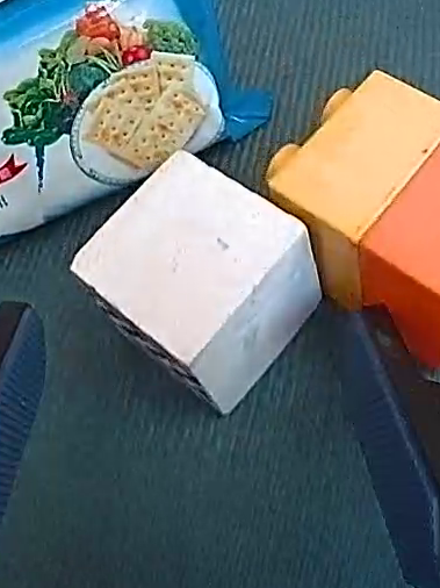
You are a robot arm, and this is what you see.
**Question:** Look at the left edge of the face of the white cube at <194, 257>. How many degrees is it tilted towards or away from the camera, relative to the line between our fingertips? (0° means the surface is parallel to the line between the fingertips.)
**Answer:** Away from the camera by 14°

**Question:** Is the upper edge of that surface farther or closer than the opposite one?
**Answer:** Farther

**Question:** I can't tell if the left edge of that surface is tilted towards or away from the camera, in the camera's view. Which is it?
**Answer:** Away from the camera

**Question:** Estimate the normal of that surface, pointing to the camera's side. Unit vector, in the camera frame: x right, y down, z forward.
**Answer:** [-0.20, -0.40, -0.89]

